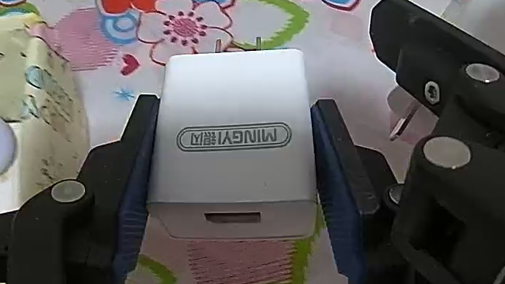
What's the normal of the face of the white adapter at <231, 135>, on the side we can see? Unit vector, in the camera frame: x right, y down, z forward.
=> [-0.06, -0.43, -0.90]
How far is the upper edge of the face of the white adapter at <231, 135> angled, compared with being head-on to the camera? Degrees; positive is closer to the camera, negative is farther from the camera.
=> -26
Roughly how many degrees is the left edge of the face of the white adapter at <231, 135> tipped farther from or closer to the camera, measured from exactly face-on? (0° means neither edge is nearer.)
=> farther from the camera by 6°
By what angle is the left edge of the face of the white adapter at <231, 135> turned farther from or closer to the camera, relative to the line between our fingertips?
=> farther from the camera by 7°
